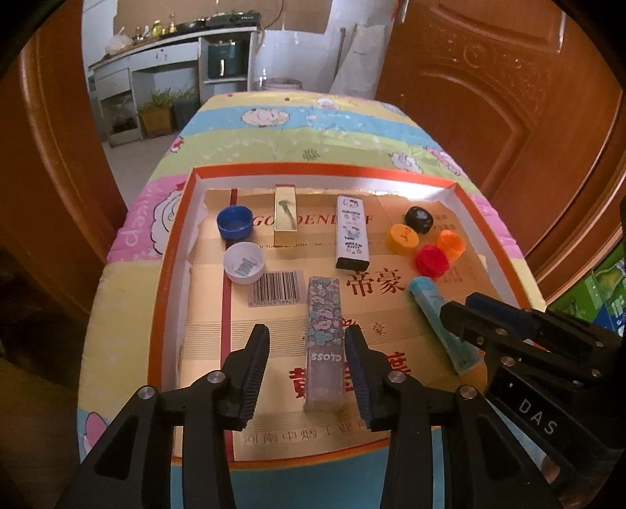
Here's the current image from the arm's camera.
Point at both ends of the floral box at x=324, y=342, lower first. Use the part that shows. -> x=326, y=407 and x=322, y=276
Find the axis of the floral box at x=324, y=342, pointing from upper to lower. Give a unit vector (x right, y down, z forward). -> (0.00, 0.70, -0.71)
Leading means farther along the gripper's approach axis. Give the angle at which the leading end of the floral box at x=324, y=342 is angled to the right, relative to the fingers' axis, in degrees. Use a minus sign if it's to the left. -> 1
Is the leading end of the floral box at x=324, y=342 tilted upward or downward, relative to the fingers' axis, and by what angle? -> Up by 33°.
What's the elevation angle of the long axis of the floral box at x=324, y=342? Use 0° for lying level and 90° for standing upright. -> 7°.
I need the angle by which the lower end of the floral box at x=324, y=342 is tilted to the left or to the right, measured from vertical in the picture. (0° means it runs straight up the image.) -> Right by 2°.
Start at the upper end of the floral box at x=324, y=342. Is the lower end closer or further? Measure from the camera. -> Closer.
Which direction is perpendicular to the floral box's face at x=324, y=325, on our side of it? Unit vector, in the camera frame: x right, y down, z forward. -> (0.09, -0.73, -0.68)
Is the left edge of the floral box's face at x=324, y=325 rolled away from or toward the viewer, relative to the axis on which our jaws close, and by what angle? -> Toward by 4°.
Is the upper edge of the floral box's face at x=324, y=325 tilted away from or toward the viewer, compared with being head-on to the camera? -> Away.
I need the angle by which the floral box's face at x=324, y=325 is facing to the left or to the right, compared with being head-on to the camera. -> Right by 9°.
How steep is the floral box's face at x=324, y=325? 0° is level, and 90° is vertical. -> 8°.
